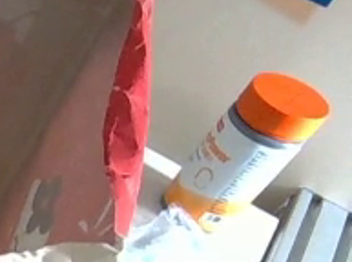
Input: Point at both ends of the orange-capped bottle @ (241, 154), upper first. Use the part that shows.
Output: (303, 84) and (186, 216)
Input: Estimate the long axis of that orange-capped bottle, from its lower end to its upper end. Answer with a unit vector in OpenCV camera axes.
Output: x=0.49, y=-0.75, z=-0.45
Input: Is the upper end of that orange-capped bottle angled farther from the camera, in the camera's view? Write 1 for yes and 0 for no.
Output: 0
